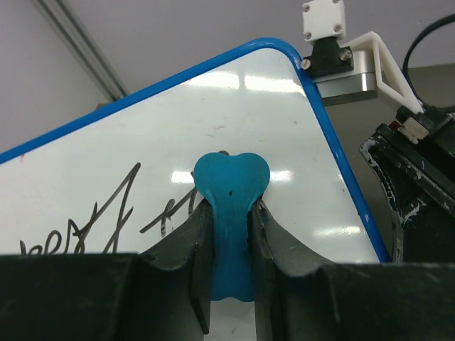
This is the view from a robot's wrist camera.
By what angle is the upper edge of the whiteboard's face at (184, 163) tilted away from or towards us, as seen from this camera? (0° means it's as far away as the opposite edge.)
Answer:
3° away
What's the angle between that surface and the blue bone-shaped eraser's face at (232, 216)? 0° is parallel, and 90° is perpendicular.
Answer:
13°
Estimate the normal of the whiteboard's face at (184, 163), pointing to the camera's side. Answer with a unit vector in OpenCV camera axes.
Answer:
[-0.05, -0.03, -1.00]
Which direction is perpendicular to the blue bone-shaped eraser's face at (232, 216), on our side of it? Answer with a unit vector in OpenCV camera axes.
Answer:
[-0.06, -0.24, -0.97]
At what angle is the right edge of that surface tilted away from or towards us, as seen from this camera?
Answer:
2° towards
